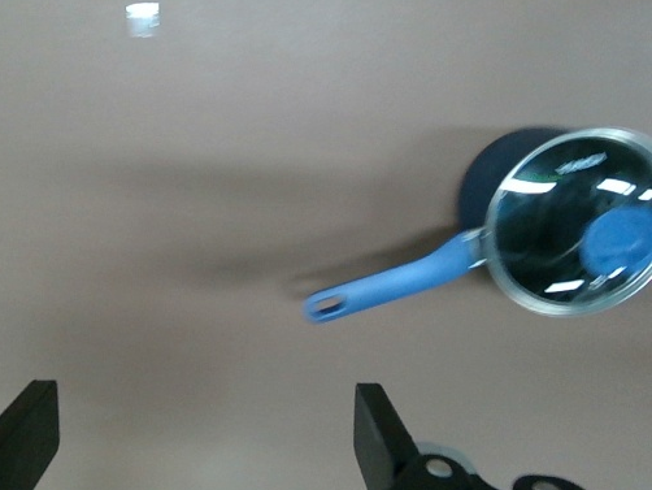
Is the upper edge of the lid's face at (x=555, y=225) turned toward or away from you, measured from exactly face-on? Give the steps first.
Normal (right, down, forward): (-0.03, 0.36, -0.93)
Result: toward
